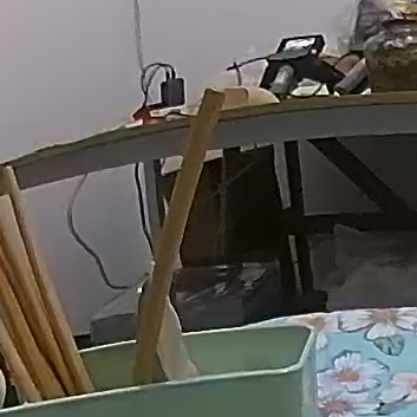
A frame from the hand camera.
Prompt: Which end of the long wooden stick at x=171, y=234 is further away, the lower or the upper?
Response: the lower end

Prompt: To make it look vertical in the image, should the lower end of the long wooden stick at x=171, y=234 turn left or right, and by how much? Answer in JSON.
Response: {"turn": "right", "degrees": 15}

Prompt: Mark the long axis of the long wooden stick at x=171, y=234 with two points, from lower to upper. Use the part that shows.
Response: x=138, y=384 and x=217, y=88

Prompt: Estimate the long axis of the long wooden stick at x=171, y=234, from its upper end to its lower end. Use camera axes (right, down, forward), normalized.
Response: x=-0.23, y=0.95, z=0.19

